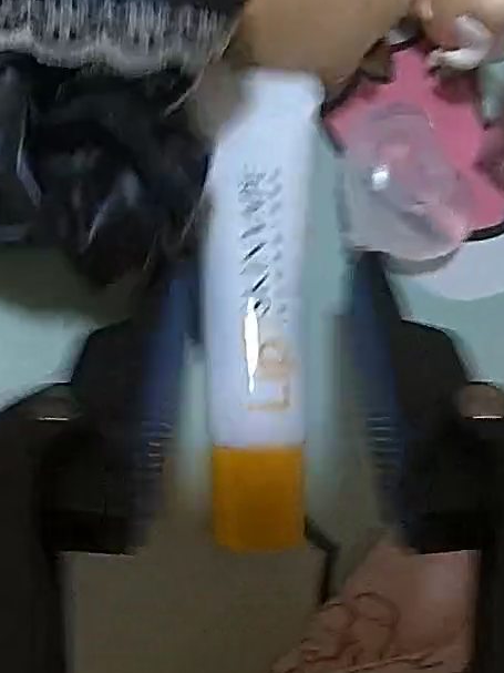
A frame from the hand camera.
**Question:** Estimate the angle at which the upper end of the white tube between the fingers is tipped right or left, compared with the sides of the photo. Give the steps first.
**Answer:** Ends: upper column 267, row 70; lower column 249, row 551
Result: 2° right

